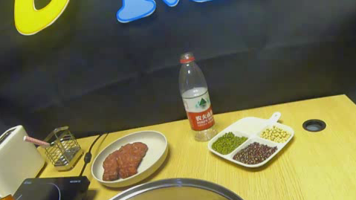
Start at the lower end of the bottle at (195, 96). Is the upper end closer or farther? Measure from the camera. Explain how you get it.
Ends: upper (185, 52); lower (206, 140)
Axis, lower to upper (right, down, forward): (-0.23, -0.95, -0.19)
Result: Closer
